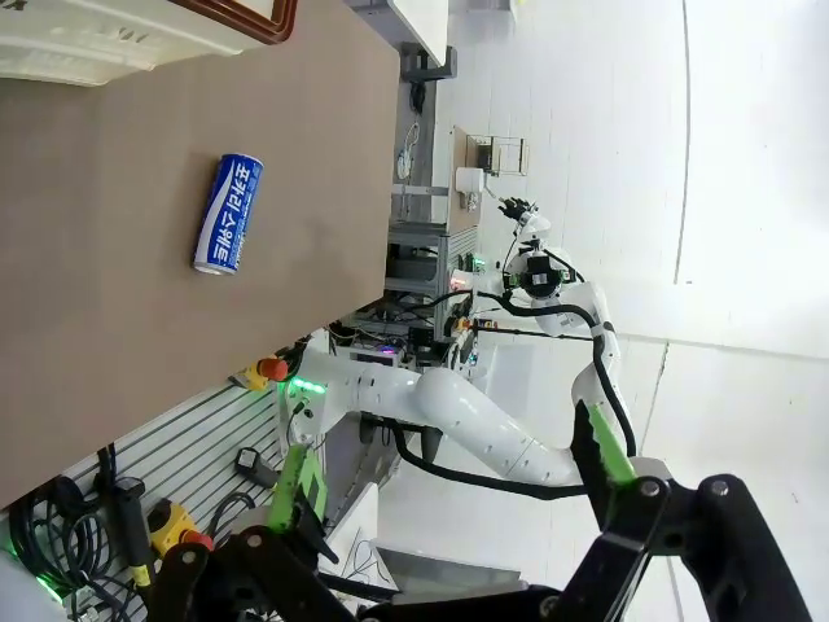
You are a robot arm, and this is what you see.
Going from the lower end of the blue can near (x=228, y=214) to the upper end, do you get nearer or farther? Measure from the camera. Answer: Farther
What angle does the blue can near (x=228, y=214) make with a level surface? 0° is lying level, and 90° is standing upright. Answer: 1°
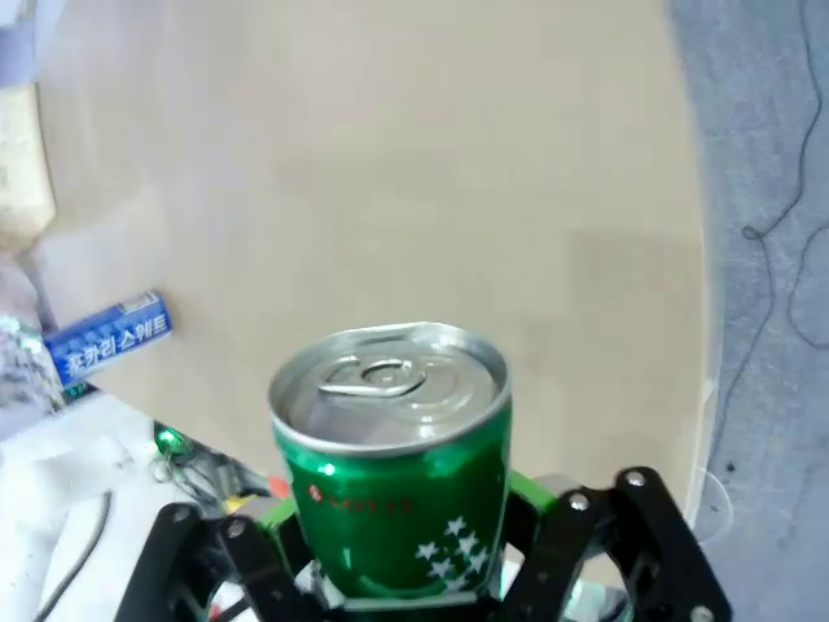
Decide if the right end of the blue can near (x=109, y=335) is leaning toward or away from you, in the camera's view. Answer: Away
